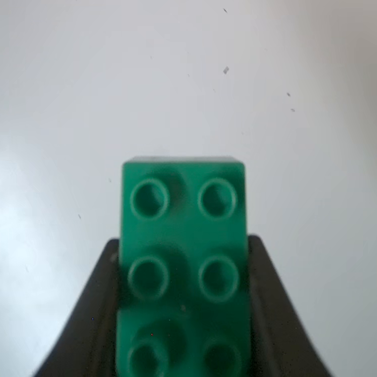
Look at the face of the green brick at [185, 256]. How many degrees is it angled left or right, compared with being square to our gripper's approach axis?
0 degrees

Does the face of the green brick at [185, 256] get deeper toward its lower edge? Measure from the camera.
yes

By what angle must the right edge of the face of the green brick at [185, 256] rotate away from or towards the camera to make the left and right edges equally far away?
turn it 1 degree towards the camera

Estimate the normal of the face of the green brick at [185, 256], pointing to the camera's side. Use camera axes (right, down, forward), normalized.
(0.04, 0.13, -0.99)

